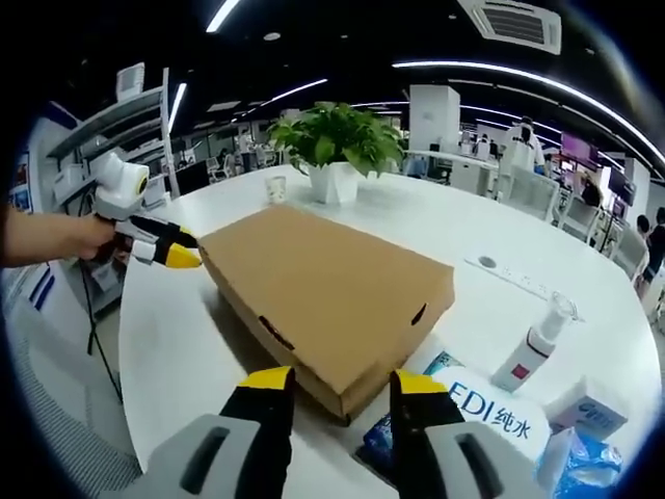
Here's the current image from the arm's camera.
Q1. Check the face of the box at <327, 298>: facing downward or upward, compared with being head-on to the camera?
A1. Up.

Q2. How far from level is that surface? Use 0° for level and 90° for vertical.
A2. 2 deg.

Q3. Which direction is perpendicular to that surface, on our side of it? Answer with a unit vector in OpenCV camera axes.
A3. (-0.07, -0.86, -0.50)

